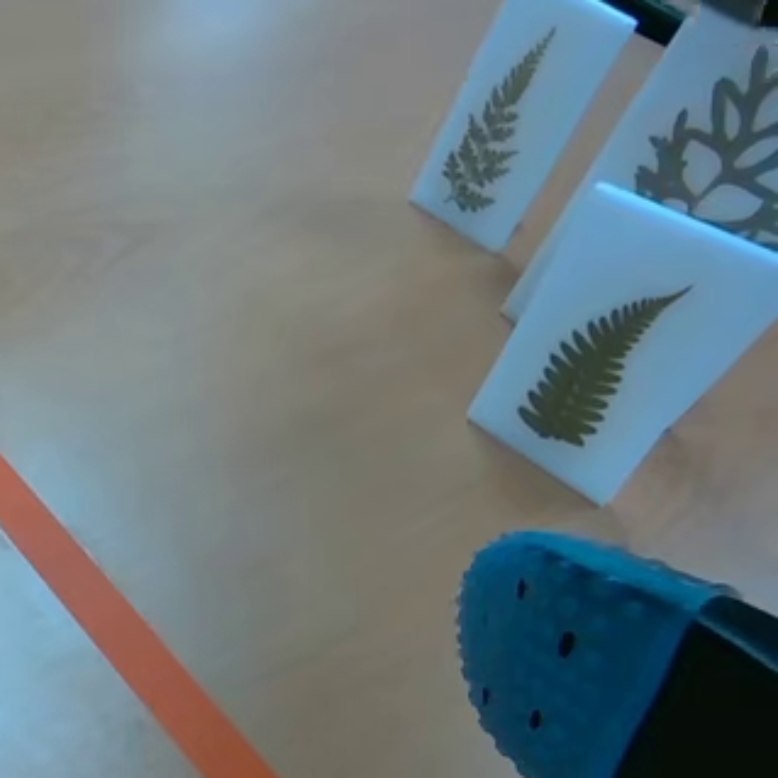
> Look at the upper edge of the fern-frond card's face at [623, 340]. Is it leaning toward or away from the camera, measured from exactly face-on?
toward
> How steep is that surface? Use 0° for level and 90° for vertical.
85°
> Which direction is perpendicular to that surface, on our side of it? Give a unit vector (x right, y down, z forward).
(-0.43, 0.40, -0.81)
